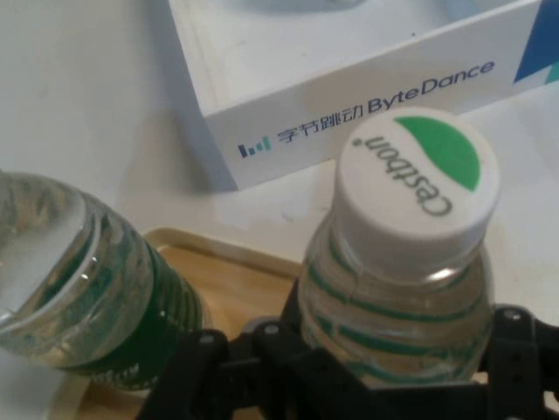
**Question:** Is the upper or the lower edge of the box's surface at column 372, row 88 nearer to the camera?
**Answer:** the upper edge

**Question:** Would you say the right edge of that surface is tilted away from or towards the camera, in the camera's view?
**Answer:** away from the camera

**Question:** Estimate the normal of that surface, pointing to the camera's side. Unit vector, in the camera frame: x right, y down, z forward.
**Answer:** x=0.30, y=0.83, z=-0.48

